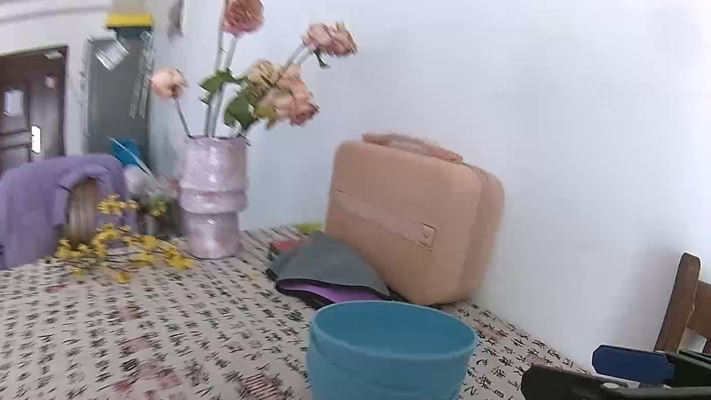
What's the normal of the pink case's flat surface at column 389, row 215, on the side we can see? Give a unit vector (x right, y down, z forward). [-0.76, -0.02, -0.65]
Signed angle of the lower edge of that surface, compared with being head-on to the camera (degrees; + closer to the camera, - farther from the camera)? 1
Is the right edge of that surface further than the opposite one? No
